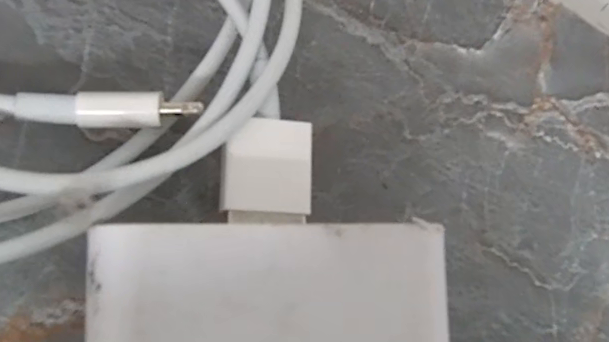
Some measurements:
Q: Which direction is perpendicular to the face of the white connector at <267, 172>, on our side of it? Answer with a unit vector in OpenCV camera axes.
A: x=0.16, y=-0.13, z=-0.98
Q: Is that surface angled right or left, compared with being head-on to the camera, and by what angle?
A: Right by 6°
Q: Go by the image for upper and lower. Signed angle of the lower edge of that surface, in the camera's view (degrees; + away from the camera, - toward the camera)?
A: -7
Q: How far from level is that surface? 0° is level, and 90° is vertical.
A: 8°
